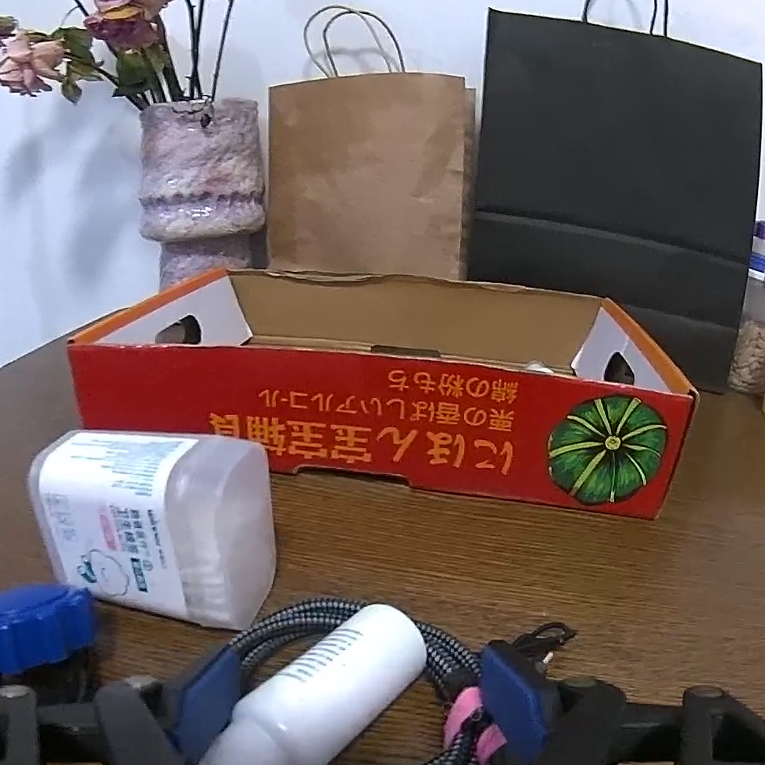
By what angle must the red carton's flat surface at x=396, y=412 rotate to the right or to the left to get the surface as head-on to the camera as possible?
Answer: turn it right by 9°
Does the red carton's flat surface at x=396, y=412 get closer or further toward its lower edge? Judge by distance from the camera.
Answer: further
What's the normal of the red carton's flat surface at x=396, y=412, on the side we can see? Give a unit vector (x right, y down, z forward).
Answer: x=-0.16, y=0.39, z=-0.91
